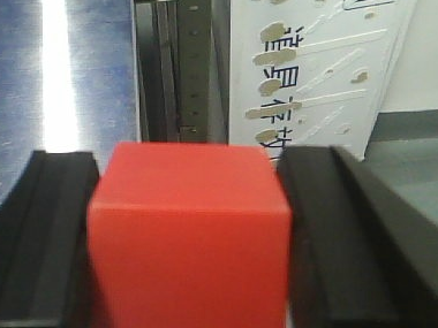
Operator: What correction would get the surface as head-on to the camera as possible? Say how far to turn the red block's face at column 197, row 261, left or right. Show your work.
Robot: Normal (right, down, forward): x=0.11, y=0.45, z=-0.89
Result: Turn it left by 5 degrees.
